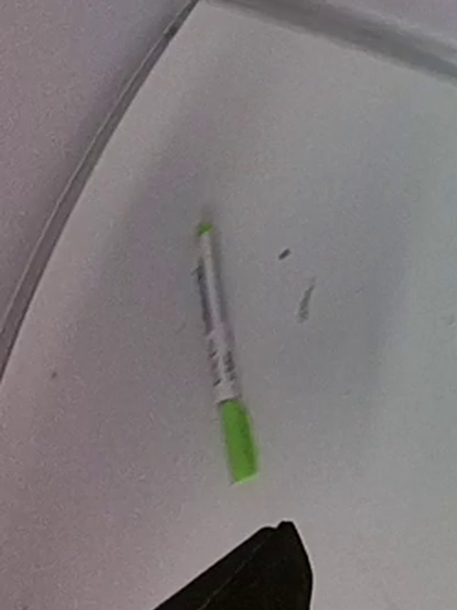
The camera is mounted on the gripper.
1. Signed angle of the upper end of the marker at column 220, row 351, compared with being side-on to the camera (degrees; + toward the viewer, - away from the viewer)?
-17
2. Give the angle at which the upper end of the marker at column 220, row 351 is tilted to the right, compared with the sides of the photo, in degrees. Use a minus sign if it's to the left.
-10
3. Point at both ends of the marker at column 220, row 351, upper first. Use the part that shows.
column 202, row 221 and column 248, row 479
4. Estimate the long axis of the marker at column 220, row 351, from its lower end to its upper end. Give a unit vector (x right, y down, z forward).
x=-0.15, y=-0.93, z=0.34
